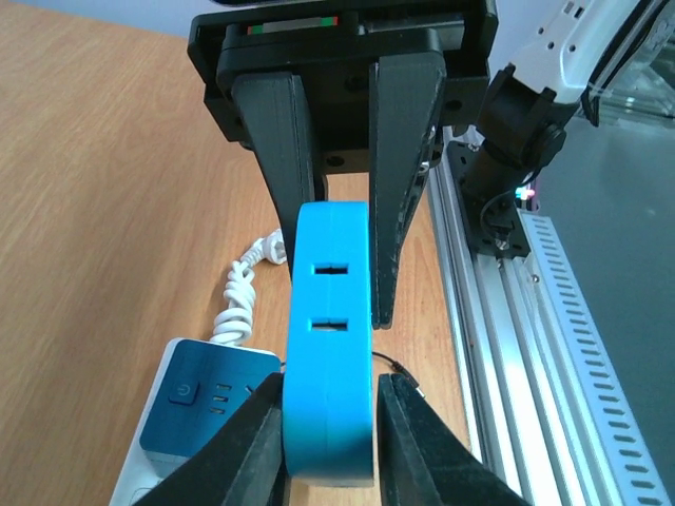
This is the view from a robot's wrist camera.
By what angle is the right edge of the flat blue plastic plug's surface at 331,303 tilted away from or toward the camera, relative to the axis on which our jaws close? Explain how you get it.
Normal (right, down, forward): (-0.03, -0.54, -0.84)
Line between the fingertips: (1.00, 0.01, -0.01)
Result: 2 deg toward the camera

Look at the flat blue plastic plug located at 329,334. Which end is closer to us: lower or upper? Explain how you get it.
Ends: upper 333,201; lower 326,485
Axis, lower to upper (right, down, forward): (0.01, -0.86, 0.51)
Result: the lower end

